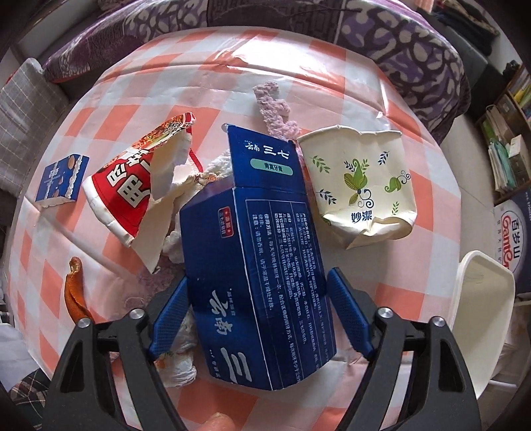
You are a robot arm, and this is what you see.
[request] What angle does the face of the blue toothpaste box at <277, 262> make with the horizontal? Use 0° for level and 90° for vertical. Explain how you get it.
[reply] Normal (right, down, forward): x=0.59, y=-0.28, z=-0.75
Up: x=-0.01, y=-0.27, z=-0.96
Result: 37 deg
